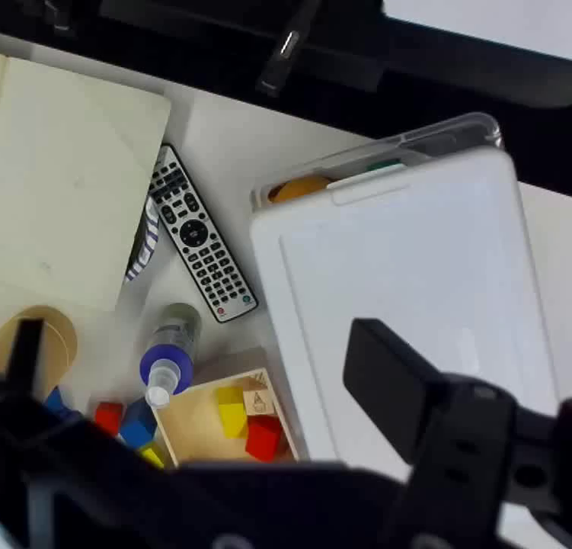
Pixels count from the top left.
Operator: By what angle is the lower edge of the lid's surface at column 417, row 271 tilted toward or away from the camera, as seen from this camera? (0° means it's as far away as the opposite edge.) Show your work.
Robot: Normal (right, down, forward): x=0.07, y=0.22, z=-0.97
Result: Away by 13°.
